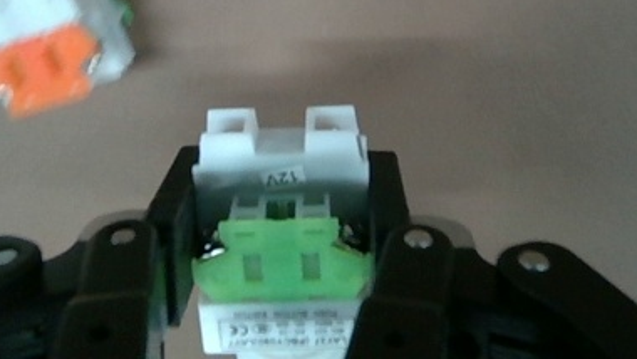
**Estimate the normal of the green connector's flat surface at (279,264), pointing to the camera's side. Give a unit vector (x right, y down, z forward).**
x=0.03, y=0.51, z=-0.86

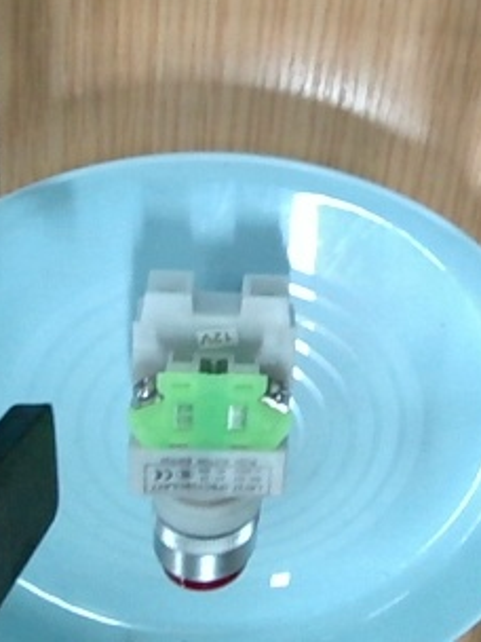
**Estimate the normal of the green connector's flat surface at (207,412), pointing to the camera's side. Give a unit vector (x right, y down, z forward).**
x=-0.01, y=0.51, z=-0.86

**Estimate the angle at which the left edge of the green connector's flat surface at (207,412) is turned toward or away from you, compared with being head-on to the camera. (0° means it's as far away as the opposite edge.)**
3 degrees away.

